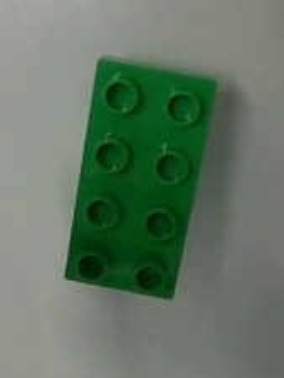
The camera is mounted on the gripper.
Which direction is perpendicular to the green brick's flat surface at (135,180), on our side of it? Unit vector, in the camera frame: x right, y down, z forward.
[-0.09, 0.30, -0.95]
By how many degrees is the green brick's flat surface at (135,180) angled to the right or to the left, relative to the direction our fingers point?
left by 4°
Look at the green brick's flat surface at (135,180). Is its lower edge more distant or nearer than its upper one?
more distant
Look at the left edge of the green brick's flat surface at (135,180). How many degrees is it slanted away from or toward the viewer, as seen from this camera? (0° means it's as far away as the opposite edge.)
away by 6°
